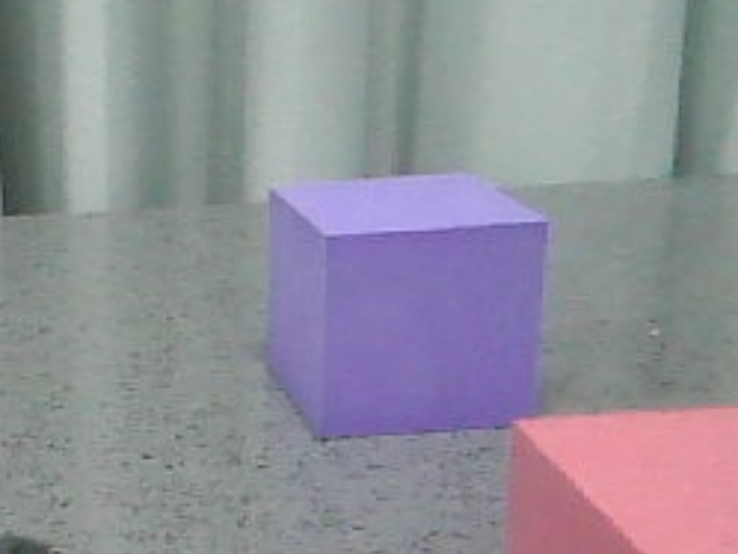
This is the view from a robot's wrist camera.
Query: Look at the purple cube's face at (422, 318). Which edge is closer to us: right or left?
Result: The left edge
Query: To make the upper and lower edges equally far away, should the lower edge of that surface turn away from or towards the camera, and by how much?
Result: Turn it towards the camera by 20 degrees
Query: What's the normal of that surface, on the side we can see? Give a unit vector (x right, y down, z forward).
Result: [0.30, 0.30, -0.91]
